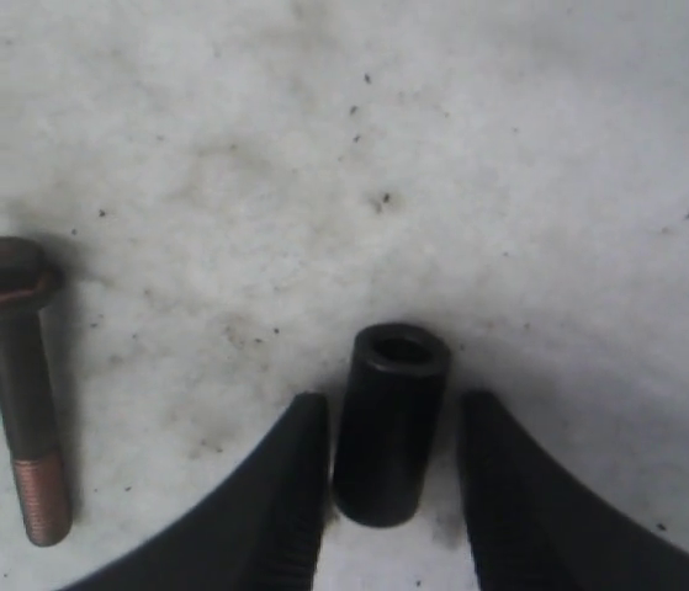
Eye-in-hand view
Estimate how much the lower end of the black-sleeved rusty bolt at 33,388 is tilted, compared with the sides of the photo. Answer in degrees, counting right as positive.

3

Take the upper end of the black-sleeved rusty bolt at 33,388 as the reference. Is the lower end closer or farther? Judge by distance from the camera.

farther

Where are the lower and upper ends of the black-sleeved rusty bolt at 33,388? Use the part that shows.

42,547 and 26,237

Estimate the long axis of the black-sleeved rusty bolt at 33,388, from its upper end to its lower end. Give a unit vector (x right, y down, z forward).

(-0.17, 0.86, 0.48)

